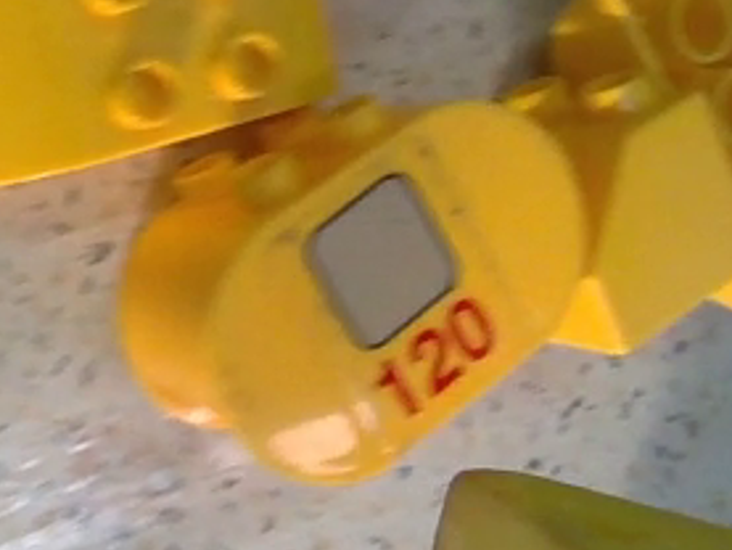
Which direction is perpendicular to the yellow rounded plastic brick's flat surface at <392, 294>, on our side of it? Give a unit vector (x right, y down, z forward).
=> [0.57, 0.09, -0.81]
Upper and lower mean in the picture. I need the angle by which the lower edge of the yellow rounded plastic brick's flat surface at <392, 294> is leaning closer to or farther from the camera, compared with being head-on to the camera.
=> Farther from the camera by 8°
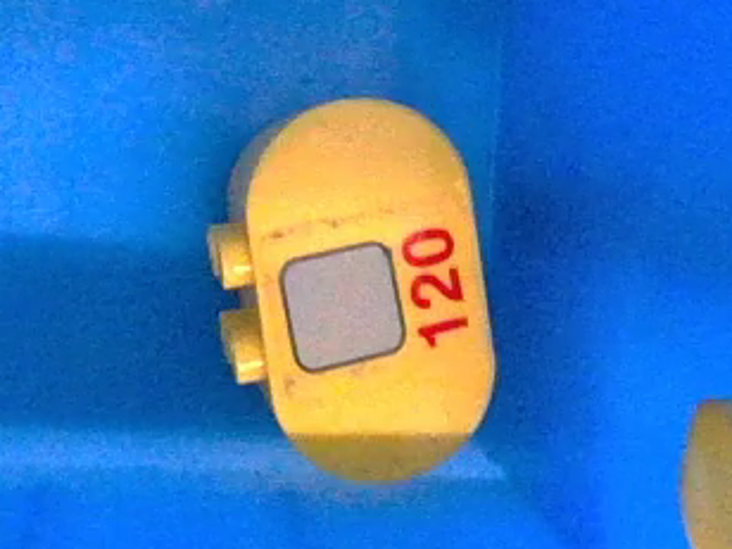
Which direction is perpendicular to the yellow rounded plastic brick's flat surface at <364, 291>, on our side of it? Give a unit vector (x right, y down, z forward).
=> [0.18, 0.10, -0.98]
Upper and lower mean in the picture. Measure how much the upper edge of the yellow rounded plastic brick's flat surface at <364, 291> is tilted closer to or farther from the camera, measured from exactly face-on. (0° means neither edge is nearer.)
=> Closer to the camera by 7°
